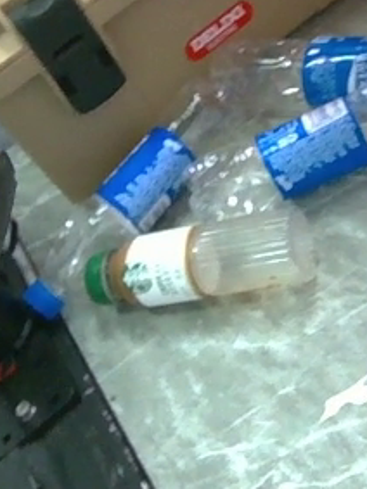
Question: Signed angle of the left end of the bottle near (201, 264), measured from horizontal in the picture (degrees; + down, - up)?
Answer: 10

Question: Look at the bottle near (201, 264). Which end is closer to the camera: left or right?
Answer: right

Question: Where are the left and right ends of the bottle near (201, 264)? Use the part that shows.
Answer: (85, 284) and (313, 245)

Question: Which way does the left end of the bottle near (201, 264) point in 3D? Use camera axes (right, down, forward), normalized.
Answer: [-0.90, 0.15, 0.42]

